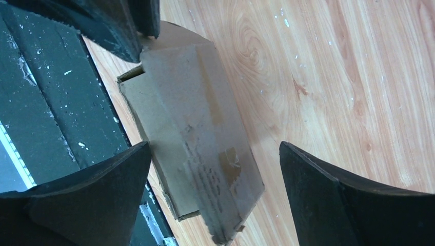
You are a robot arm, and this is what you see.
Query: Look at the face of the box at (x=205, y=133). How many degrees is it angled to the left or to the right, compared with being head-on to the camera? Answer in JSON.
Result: {"direction": "right", "degrees": 45}
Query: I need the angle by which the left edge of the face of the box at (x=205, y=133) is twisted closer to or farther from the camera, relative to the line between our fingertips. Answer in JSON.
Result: {"direction": "closer", "degrees": 48}
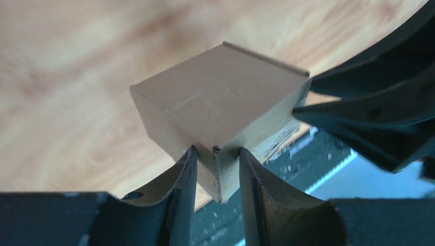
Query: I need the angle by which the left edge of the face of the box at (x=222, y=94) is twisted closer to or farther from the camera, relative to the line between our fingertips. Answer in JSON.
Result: {"direction": "farther", "degrees": 2}
